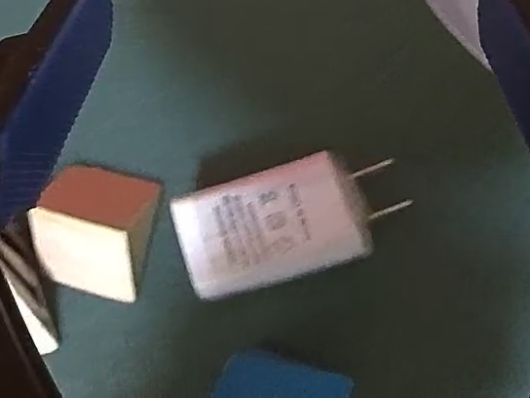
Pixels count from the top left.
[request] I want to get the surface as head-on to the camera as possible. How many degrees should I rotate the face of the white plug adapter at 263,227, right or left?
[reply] turn it right by 10°
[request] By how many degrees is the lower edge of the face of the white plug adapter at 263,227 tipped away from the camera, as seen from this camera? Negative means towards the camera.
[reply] -8
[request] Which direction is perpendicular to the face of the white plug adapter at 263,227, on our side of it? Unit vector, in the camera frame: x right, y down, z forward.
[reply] [-0.16, -0.18, -0.97]
